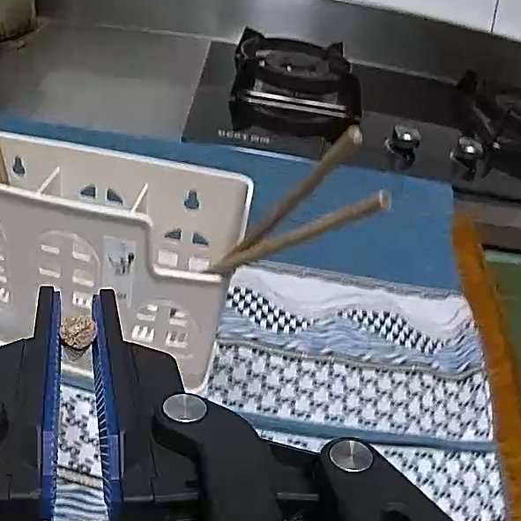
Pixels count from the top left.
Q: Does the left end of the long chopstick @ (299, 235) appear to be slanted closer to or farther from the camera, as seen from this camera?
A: farther from the camera
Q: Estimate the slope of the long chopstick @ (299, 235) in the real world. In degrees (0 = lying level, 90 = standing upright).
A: 49°
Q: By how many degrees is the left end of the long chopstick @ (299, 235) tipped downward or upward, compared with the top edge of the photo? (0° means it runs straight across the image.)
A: downward by 22°
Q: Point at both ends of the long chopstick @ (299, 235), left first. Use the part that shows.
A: (207, 270) and (390, 196)
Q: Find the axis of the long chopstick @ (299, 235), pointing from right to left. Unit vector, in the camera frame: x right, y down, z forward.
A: (-0.61, 0.21, 0.76)
